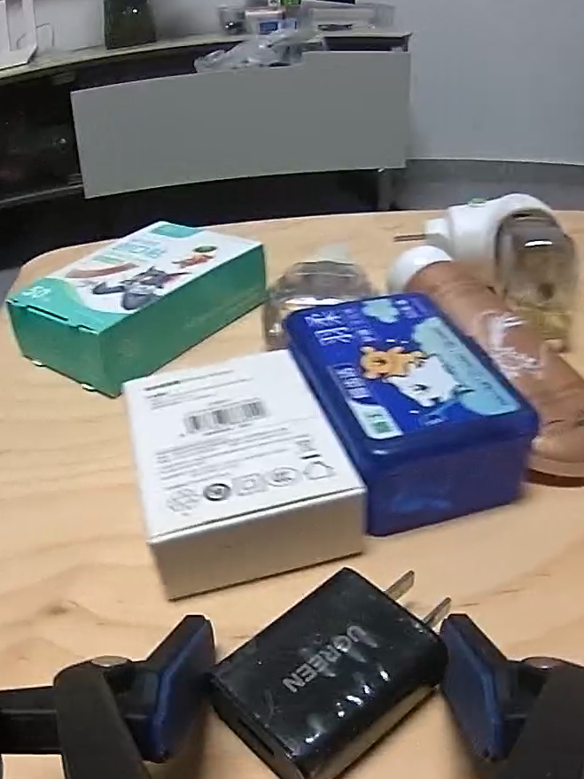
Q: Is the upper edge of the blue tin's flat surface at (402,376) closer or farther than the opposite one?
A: Farther.
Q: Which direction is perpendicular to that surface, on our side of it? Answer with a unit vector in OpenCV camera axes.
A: (-0.05, -0.82, -0.58)
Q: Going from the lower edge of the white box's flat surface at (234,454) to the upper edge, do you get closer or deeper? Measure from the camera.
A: Deeper.
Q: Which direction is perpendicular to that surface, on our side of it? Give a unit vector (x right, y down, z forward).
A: (-0.06, -0.82, -0.57)
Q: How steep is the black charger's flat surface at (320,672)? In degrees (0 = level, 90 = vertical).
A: 6 deg.
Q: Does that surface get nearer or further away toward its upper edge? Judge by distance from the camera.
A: Further away.
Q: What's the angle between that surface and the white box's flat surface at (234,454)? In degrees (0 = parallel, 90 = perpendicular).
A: 6 deg.
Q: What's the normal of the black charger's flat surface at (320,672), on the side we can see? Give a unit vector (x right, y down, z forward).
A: (0.01, -0.76, -0.65)
